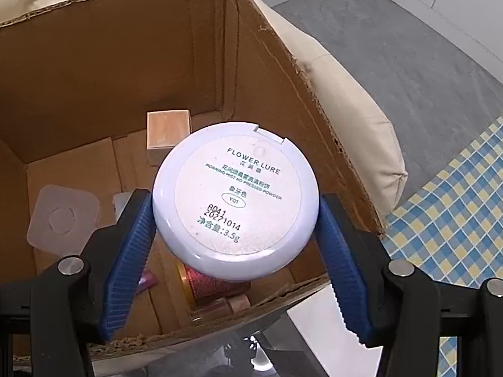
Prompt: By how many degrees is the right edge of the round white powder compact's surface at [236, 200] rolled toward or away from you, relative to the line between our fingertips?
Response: toward me by 2 deg

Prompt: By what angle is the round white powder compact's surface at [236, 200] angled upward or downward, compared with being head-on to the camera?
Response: upward by 17 deg

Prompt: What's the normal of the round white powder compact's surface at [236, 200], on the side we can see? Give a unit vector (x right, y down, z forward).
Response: [0.02, -0.33, -0.94]

